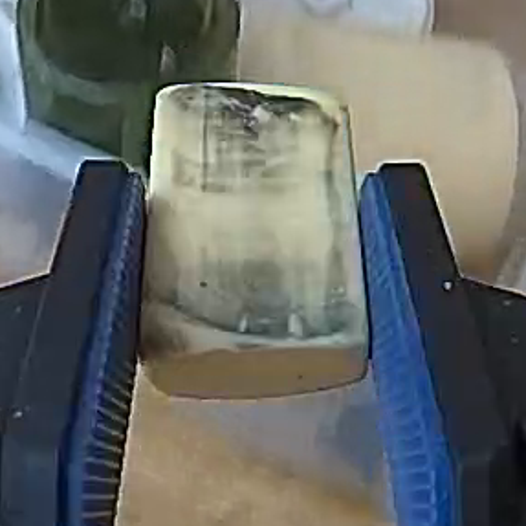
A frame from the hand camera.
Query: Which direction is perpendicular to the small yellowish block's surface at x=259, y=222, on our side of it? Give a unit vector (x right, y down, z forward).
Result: [0.08, -0.54, -0.84]
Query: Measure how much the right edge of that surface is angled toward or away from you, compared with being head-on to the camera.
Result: 5° away from me
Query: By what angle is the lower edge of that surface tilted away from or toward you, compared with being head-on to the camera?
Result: 35° toward me
